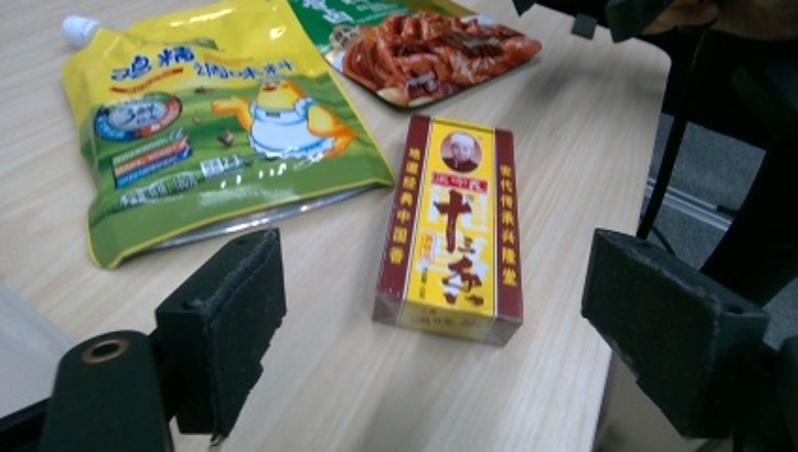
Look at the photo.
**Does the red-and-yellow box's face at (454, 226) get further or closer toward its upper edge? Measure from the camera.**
Further.

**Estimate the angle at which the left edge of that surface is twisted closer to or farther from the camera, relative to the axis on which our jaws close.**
Closer to the camera by 7°.

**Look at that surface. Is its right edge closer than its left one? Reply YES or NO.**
NO

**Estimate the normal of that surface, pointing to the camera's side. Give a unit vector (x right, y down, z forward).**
[0.12, -0.62, -0.78]

